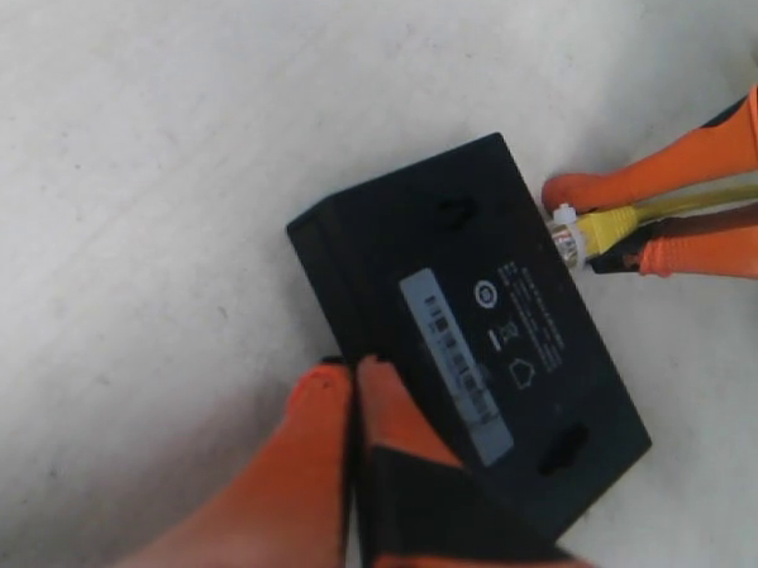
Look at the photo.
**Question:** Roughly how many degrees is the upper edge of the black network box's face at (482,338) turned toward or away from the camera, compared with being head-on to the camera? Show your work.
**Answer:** Normal (right, down, forward): (0.53, -0.17, -0.83)
Result: 8° away from the camera

